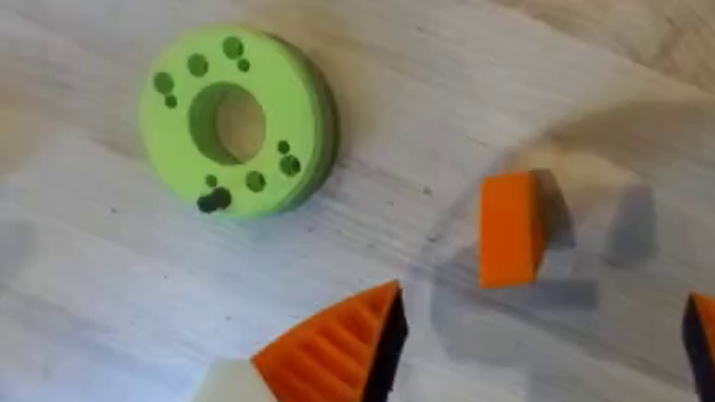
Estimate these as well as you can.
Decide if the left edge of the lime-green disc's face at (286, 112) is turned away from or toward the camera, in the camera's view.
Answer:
away
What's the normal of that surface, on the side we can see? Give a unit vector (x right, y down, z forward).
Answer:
x=-0.34, y=0.07, z=-0.94
